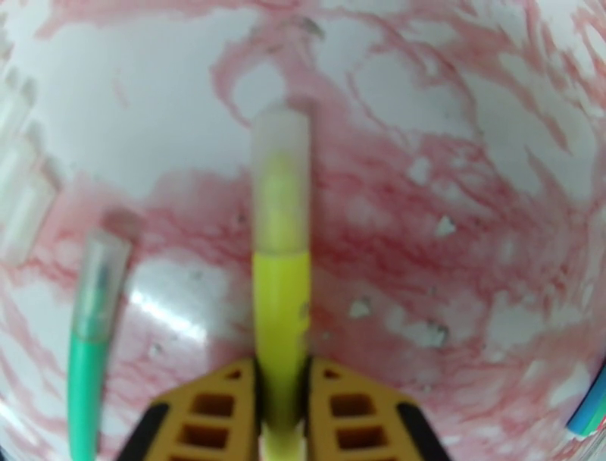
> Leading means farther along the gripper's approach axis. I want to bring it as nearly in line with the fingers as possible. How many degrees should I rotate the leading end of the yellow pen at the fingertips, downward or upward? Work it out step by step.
Ends: upper column 283, row 106; lower column 281, row 460
Axis, lower to upper (right, down, forward): (0.01, -1.00, -0.02)
Fingers: (-0.04, -0.49, 0.87)
Result: turn it down by 62°
